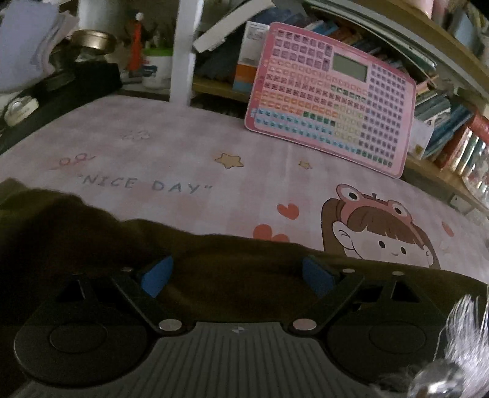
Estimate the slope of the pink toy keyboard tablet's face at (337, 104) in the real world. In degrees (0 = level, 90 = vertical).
63 degrees
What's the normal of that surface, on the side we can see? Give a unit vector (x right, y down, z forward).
(-0.04, 0.21, -0.98)
